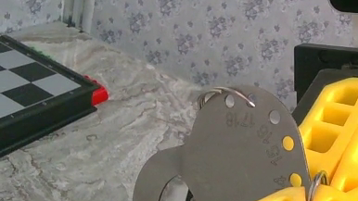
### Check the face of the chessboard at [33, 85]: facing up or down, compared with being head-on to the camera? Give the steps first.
Normal (right, down, forward): [0.20, -0.82, -0.54]
Result: up

